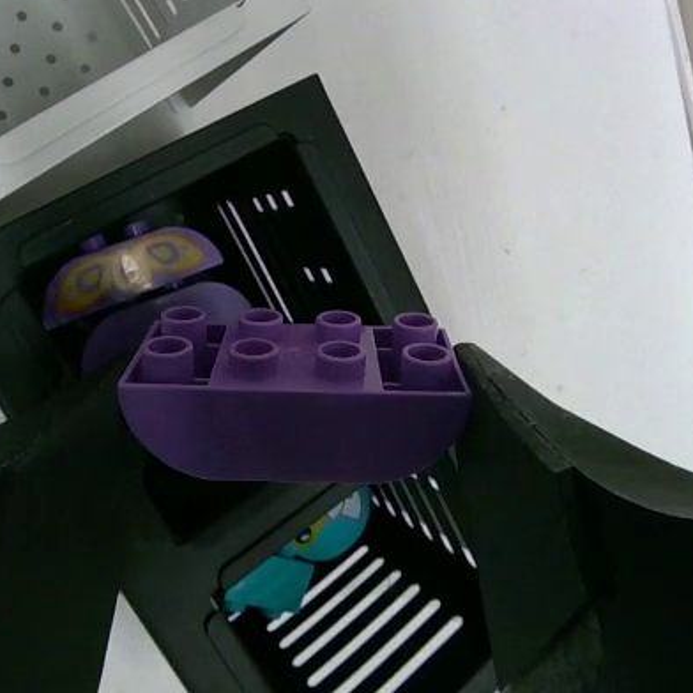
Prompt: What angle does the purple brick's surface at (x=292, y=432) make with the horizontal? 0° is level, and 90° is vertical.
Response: 34°

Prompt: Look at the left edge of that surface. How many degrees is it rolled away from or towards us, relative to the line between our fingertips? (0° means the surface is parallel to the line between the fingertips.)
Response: 0°

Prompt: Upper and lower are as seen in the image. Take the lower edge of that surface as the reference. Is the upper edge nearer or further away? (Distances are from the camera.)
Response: nearer

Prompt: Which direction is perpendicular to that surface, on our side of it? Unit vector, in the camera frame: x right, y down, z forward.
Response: x=0.02, y=0.48, z=-0.88

